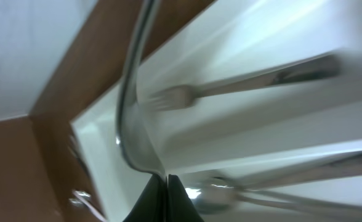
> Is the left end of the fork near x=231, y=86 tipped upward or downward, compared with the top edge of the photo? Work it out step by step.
Ends: left x=150, y=103; right x=340, y=63
Result: down
